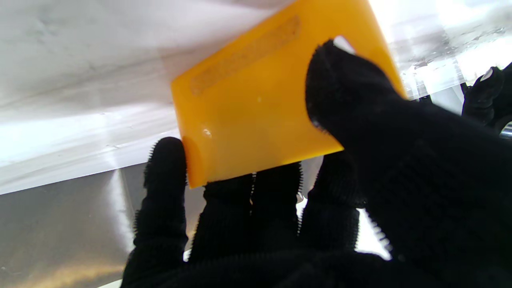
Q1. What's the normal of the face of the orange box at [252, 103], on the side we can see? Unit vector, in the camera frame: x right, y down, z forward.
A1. (-0.41, 0.04, -0.91)

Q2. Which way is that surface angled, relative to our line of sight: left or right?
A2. left

